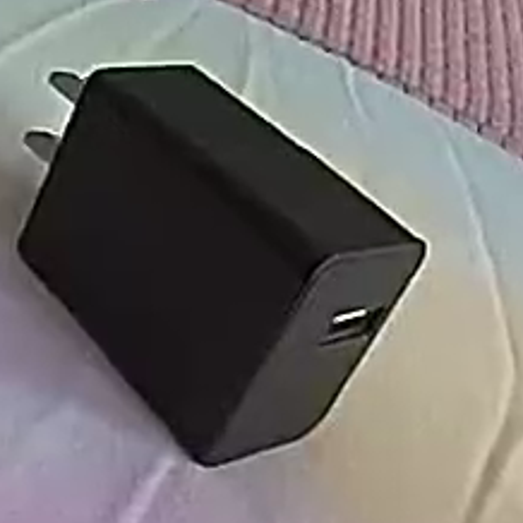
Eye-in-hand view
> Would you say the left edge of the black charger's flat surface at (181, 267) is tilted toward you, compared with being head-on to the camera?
Nope.
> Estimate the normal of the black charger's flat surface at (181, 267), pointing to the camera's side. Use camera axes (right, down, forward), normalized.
x=-0.61, y=0.06, z=-0.79
